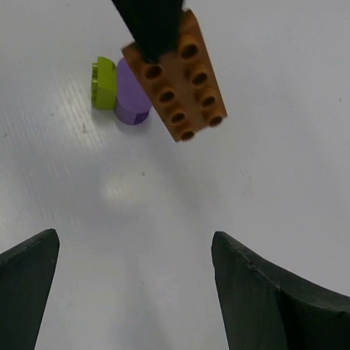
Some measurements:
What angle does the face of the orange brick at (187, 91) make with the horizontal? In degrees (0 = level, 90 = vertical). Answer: 66°.
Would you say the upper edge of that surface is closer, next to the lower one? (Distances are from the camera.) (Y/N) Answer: Y
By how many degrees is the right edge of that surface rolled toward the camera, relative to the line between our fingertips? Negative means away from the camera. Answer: -11
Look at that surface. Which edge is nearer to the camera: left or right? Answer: Left.
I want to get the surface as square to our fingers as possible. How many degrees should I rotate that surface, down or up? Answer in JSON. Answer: {"turn": "up", "degrees": 7}
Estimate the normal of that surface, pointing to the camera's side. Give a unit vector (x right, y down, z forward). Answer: (0.23, 0.79, -0.57)
